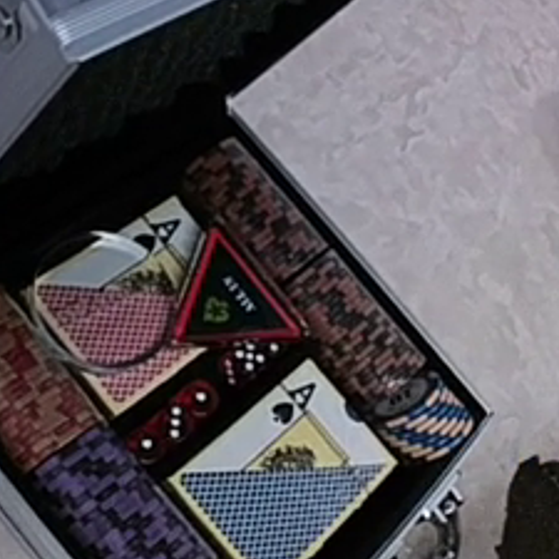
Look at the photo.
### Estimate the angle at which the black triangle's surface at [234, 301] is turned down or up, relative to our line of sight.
24° up

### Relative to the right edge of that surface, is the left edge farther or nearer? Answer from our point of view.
Nearer

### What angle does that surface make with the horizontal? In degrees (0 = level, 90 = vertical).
2°

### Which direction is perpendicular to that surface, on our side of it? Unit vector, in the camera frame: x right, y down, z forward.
(0.43, -0.40, -0.81)

